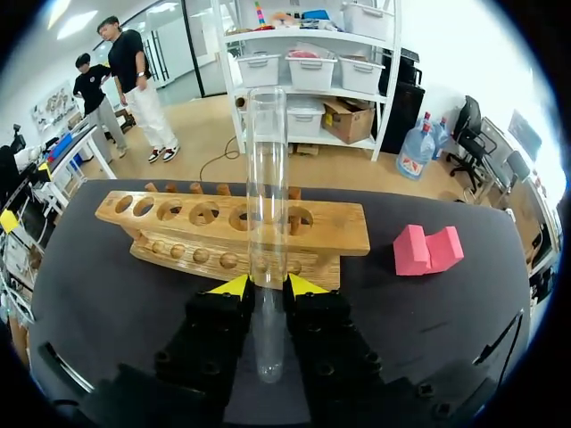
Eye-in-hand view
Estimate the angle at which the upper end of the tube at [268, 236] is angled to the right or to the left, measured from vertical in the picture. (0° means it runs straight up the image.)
0°
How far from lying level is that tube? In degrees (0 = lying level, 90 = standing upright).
35°
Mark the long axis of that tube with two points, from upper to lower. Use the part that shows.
[269, 86] and [271, 382]
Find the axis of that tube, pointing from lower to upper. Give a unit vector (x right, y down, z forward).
(-0.01, -1.00, 0.02)
